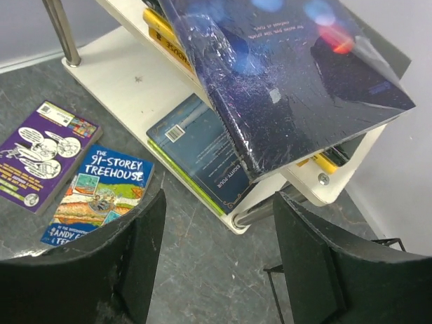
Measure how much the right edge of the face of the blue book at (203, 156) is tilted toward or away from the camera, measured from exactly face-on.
7 degrees away

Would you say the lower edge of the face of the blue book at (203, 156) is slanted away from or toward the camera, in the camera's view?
Toward

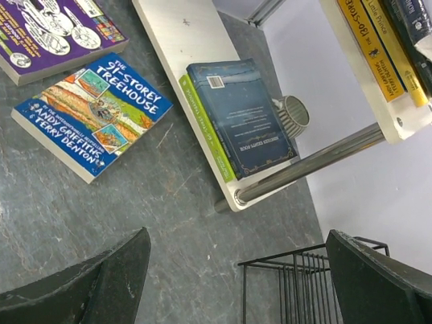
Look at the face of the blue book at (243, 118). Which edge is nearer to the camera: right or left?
Left

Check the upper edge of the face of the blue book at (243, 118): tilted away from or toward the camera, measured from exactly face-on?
Away

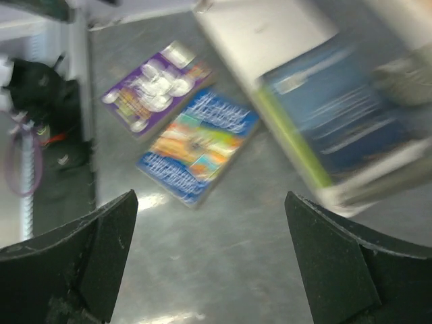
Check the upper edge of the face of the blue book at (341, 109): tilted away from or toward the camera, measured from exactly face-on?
Away

